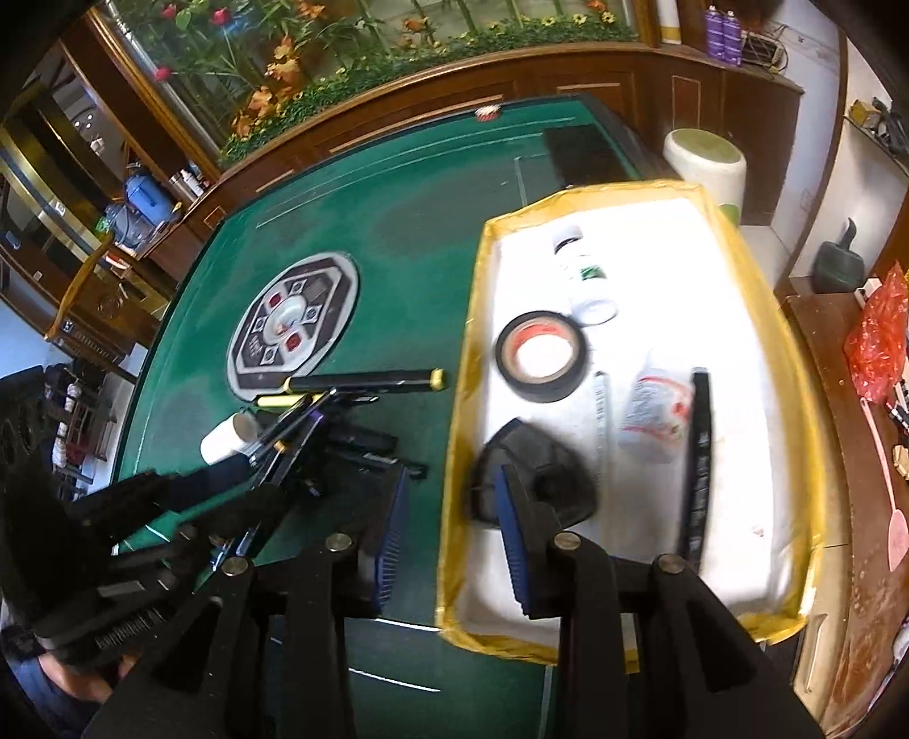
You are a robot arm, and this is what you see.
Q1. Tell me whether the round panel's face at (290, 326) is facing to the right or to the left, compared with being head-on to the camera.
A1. To the left

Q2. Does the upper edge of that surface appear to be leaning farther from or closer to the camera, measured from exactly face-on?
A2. Farther from the camera

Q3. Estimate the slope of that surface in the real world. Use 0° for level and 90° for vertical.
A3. 0°

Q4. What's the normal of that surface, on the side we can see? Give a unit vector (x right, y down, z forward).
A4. [-0.31, -0.47, -0.83]

